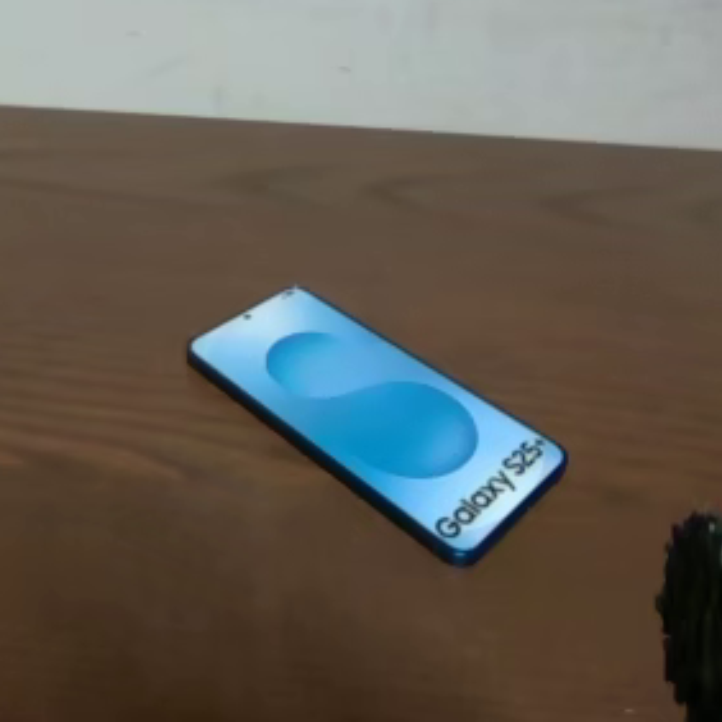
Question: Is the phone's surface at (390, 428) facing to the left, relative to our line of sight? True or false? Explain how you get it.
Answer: Normal (right, down, forward): (0.10, -0.76, -0.64)
Result: false

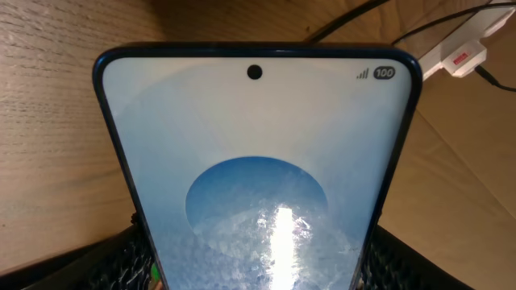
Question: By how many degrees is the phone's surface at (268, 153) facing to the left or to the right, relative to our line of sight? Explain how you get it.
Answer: Normal (right, down, forward): (-0.03, 0.46, -0.89)
Result: 0°

